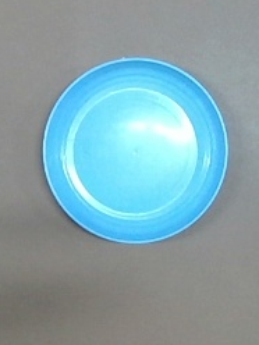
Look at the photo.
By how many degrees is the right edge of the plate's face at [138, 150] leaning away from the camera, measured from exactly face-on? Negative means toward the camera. 0
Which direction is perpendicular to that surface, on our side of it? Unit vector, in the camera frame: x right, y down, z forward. x=-0.01, y=0.03, z=-1.00
